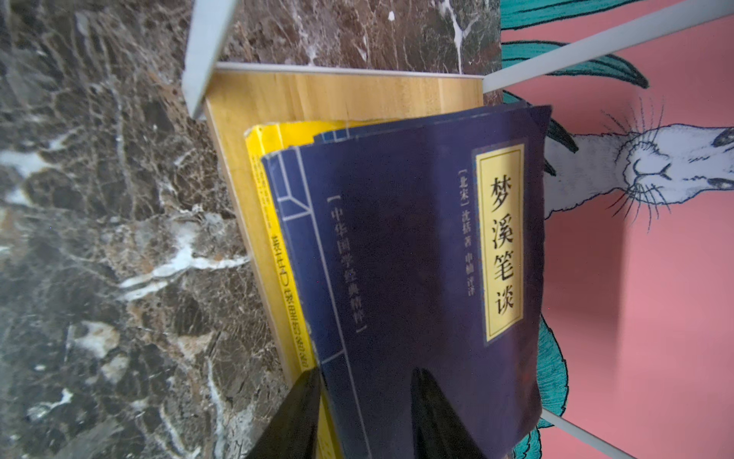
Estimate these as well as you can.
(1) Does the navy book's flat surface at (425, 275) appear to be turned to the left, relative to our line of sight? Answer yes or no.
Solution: No
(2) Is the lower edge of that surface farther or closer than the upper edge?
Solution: Farther
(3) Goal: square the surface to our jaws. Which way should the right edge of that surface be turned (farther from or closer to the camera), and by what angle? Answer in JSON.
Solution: {"turn": "closer", "degrees": 28}
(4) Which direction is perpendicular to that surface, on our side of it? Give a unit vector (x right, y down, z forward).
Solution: (0.49, 0.11, -0.87)
